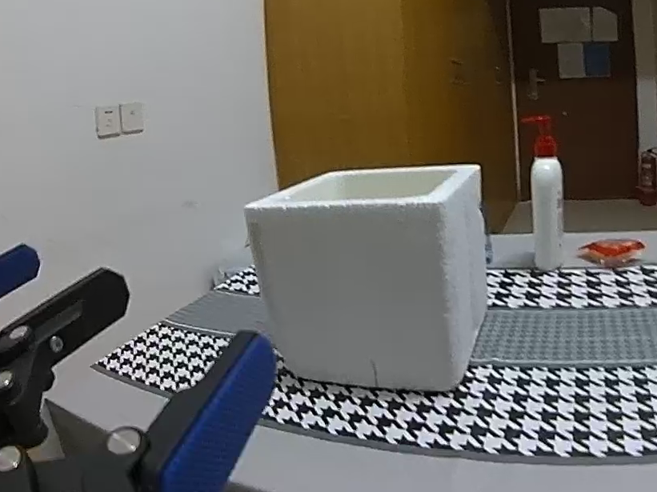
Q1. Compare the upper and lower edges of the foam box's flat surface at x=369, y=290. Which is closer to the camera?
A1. upper

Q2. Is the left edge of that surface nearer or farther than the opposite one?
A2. farther

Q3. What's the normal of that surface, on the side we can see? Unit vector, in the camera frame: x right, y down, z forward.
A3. (-0.43, 0.30, -0.85)

